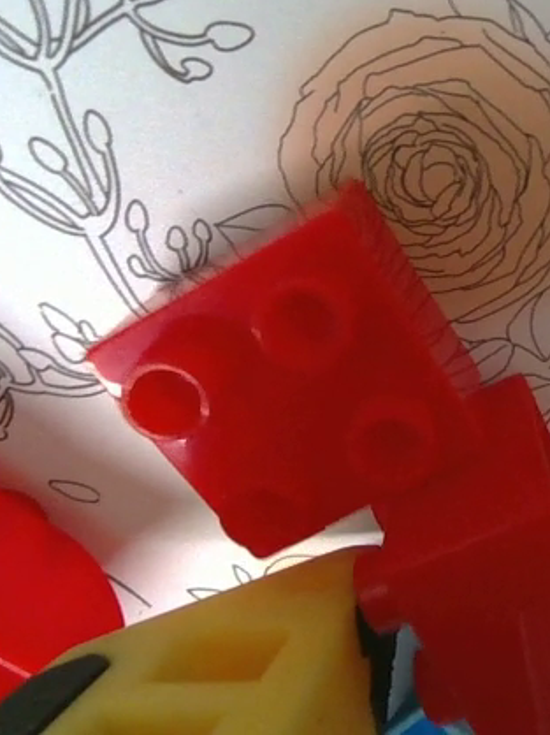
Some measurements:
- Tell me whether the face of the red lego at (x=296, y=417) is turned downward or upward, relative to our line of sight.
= downward
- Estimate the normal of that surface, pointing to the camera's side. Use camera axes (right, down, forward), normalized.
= (-0.14, 0.37, -0.92)
